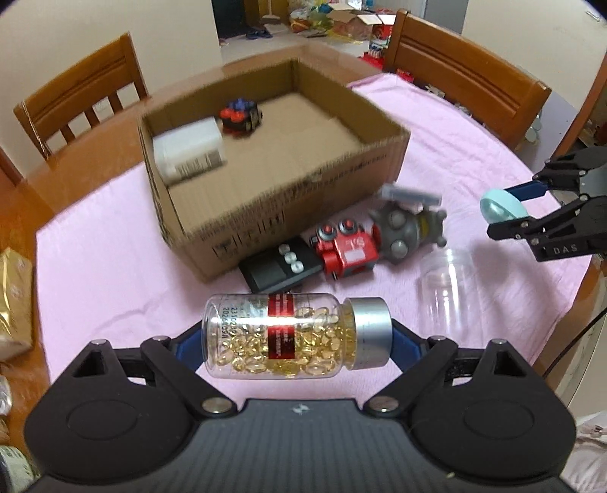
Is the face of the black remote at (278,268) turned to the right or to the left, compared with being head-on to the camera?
To the left.
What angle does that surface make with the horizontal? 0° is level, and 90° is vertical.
14 deg.
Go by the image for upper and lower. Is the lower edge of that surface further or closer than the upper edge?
Closer.
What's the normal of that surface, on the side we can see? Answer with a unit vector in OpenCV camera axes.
[-0.12, -0.67, -0.73]
